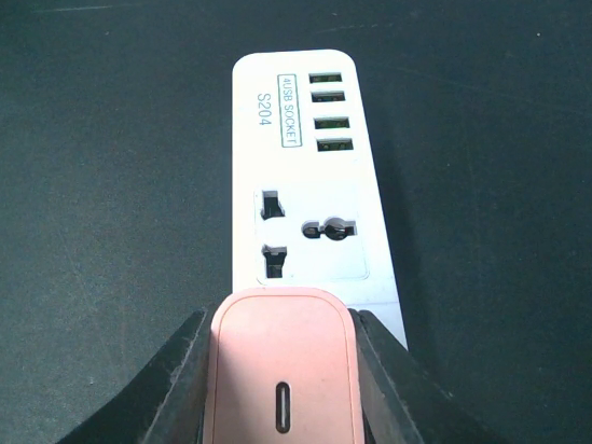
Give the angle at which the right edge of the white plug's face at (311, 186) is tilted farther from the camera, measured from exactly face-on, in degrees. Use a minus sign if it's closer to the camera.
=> 3
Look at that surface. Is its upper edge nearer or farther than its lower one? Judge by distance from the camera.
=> Farther
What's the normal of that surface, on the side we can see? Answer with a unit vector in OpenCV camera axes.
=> (0.01, -0.35, -0.93)
